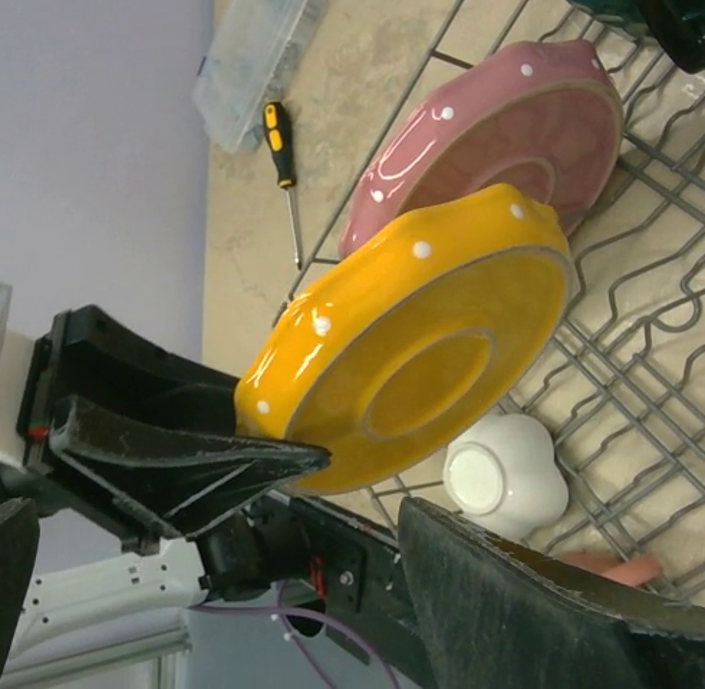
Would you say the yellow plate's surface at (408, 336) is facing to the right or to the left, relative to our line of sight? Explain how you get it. Normal (right, down, forward): x=0.54, y=0.64, z=-0.55
Result: Right
